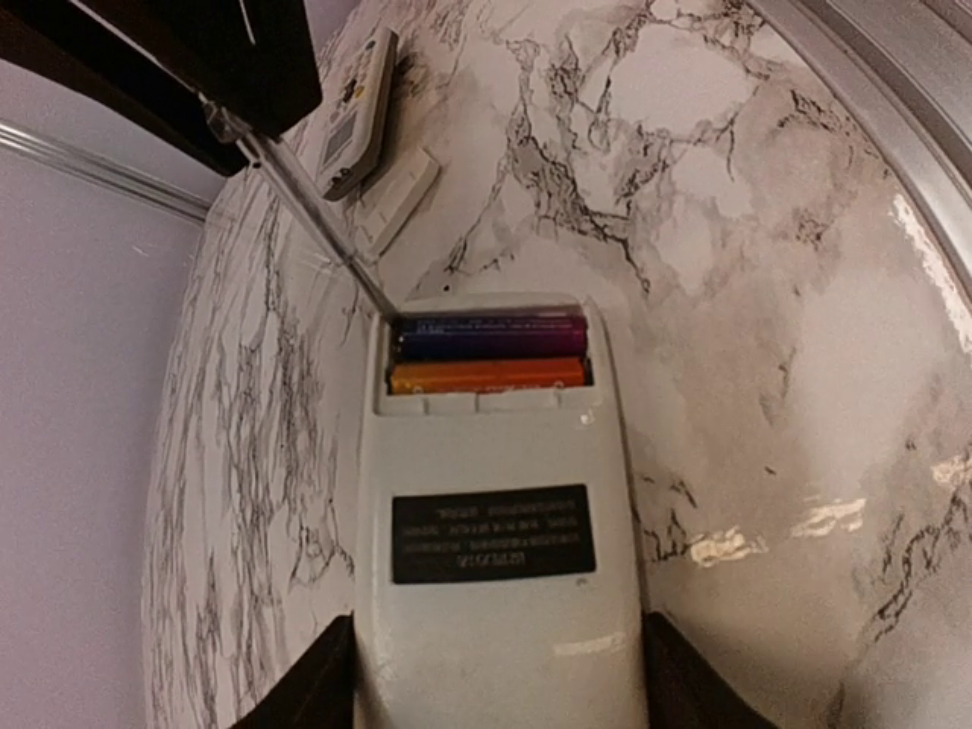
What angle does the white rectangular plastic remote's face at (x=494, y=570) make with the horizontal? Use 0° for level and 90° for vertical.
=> 43°
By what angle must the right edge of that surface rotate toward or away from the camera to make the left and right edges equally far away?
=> turn it 2° away from the camera
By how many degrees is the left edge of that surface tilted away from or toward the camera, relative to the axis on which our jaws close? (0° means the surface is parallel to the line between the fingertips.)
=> 0°
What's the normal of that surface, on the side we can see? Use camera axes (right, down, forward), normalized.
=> [-0.04, -0.51, -0.86]
